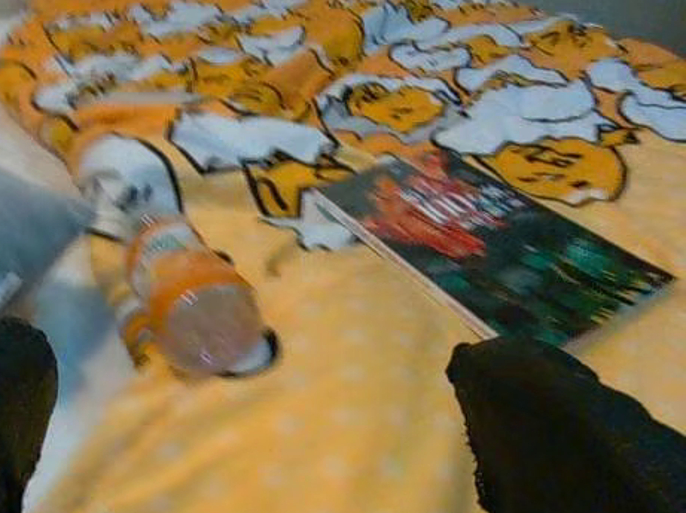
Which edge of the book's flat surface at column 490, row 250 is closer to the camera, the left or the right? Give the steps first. Normal (right, down, forward): (0.13, -0.78, -0.61)
Result: Left.
